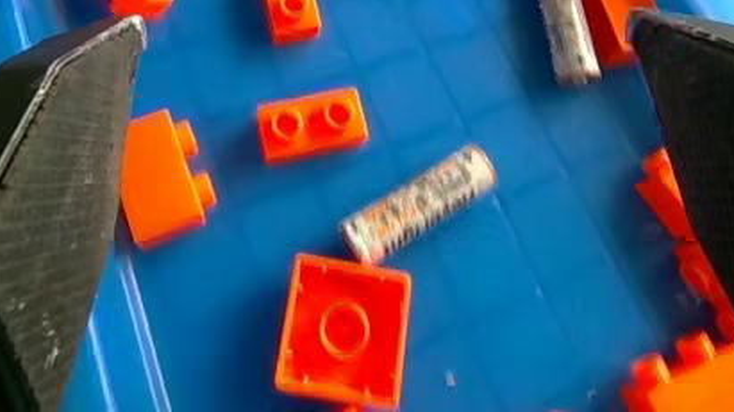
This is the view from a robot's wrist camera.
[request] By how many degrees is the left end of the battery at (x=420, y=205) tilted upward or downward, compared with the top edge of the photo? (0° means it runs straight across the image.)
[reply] Down by 33°.
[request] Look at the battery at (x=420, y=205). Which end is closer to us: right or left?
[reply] Left.
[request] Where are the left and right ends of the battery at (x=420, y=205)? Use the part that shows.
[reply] (x=350, y=250) and (x=490, y=160)
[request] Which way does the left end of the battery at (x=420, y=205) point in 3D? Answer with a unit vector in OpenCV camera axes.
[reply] (-0.82, 0.49, -0.29)
